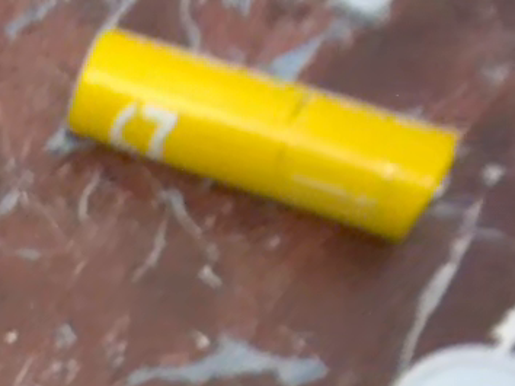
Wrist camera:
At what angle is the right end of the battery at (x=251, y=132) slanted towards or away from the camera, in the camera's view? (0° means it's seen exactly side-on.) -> towards the camera by 1°
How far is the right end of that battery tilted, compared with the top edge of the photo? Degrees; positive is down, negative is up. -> 19
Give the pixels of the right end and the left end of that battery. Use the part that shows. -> (x=436, y=195) and (x=80, y=73)
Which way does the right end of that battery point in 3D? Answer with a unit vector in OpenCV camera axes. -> (0.91, 0.41, 0.00)
